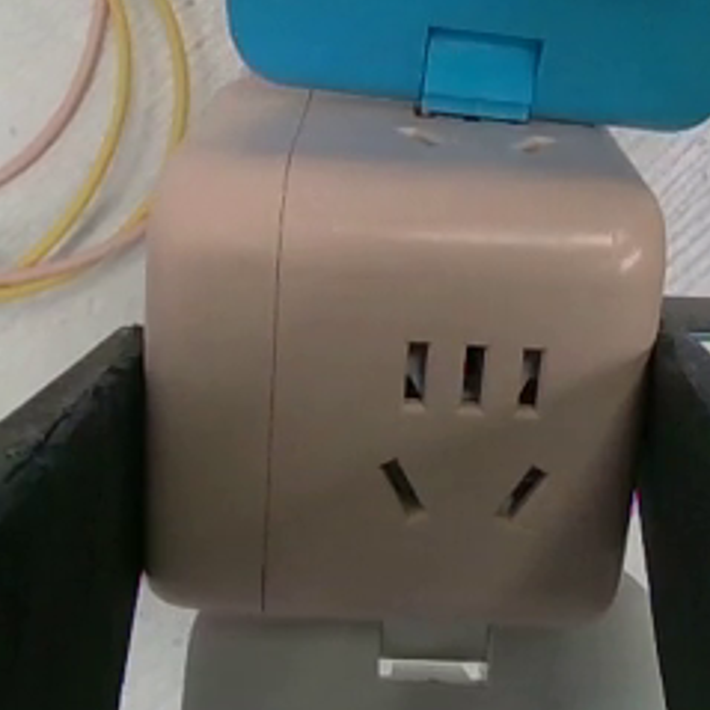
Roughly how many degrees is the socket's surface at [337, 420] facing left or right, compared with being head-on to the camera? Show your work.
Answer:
Normal (right, down, forward): x=-0.02, y=0.42, z=-0.91
Result: 2° left
